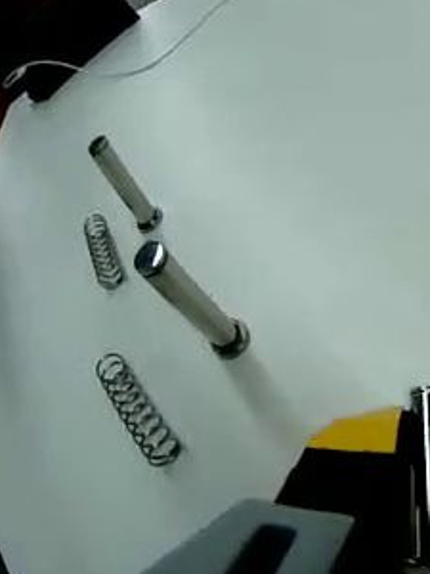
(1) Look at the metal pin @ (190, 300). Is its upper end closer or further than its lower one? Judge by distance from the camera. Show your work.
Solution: Ends: upper (141, 246); lower (242, 351)
Axis, lower to upper (right, down, forward): [-0.44, -0.51, -0.74]
Result: closer
